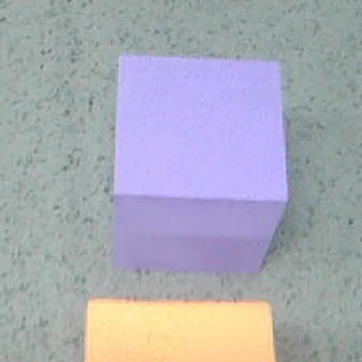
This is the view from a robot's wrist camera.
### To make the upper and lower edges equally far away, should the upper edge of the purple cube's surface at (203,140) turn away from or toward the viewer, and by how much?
turn it 36° toward the viewer

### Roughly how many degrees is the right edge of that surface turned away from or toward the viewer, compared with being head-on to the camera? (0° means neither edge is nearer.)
7° away from the viewer

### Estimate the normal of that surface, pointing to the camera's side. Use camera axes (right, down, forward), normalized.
x=0.07, y=-0.54, z=-0.84

